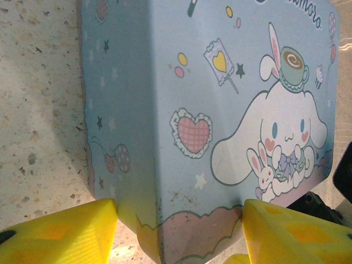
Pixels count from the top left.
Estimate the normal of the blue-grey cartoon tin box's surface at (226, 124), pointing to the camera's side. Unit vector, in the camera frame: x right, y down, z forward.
x=0.61, y=0.07, z=-0.79

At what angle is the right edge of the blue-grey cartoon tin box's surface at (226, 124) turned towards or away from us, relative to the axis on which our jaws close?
39 degrees away.

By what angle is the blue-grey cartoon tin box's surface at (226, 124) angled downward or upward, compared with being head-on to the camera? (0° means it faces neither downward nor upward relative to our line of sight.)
5 degrees down.

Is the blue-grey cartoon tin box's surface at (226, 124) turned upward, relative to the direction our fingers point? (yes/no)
Yes.

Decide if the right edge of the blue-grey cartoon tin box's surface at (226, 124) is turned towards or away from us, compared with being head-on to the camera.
Away.

